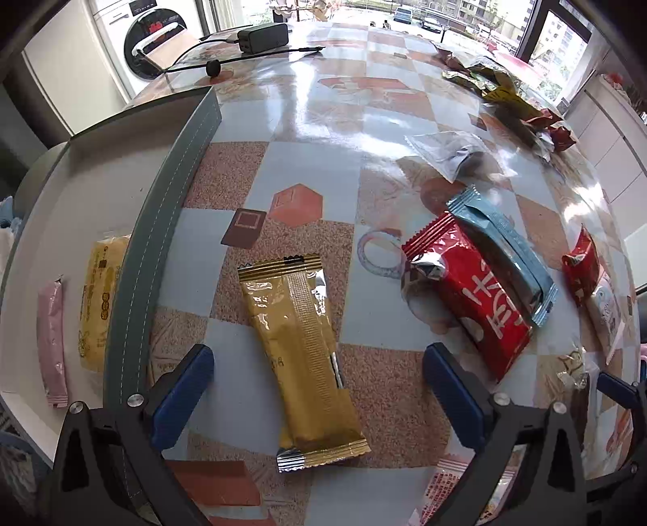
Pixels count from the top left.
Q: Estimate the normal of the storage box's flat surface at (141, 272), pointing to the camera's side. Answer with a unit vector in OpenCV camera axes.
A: [1.00, 0.04, 0.05]
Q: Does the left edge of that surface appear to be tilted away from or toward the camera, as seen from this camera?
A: toward
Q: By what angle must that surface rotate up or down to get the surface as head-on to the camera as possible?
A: turn it up by 3°
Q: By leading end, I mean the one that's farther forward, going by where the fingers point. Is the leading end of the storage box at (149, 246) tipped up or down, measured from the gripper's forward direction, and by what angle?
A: up by 55°
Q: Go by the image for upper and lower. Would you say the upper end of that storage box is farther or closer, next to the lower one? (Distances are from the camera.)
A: farther
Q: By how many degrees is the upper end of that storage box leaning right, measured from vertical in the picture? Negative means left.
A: 16
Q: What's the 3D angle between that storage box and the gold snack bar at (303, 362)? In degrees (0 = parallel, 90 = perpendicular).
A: 18°
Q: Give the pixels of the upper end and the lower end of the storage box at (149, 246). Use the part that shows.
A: (220, 94) and (128, 412)
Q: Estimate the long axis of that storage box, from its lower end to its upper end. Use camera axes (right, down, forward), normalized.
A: [0.02, -0.92, 0.39]
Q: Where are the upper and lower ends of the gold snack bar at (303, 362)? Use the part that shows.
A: (276, 258) and (334, 464)
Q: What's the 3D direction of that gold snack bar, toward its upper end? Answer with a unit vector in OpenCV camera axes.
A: [-0.28, -0.87, 0.40]
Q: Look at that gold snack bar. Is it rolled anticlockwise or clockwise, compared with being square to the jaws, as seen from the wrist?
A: anticlockwise
